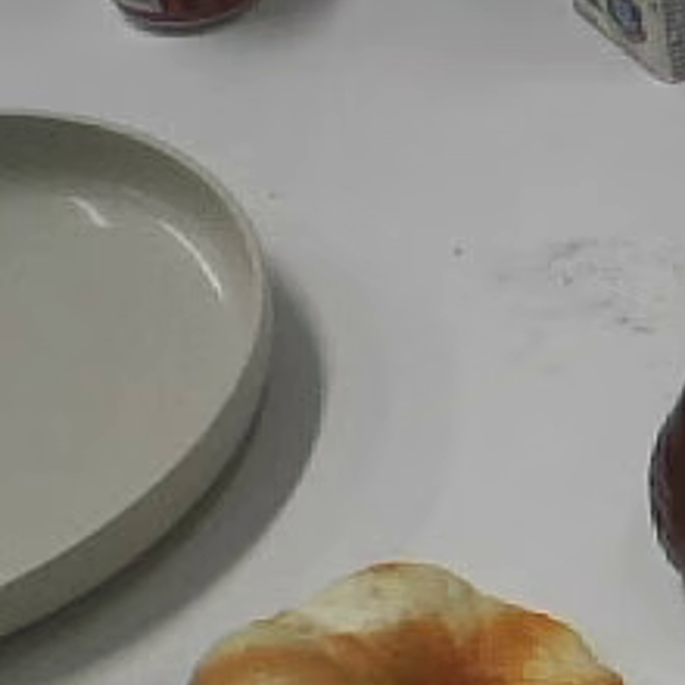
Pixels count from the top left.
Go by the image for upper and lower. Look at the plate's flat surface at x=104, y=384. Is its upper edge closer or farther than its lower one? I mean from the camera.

Farther

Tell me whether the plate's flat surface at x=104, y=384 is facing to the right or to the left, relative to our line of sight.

Left

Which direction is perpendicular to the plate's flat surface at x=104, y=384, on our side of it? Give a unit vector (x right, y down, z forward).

(-0.29, -0.68, -0.67)

